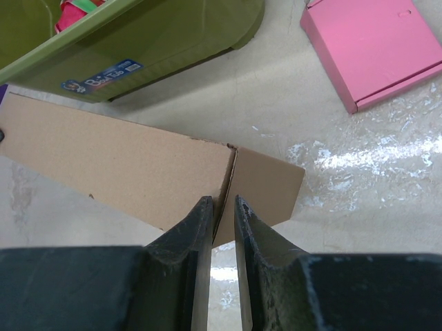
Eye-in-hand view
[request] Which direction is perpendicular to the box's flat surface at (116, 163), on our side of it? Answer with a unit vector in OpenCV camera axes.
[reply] [-0.46, -0.12, -0.88]
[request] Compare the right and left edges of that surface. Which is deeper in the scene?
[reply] Left
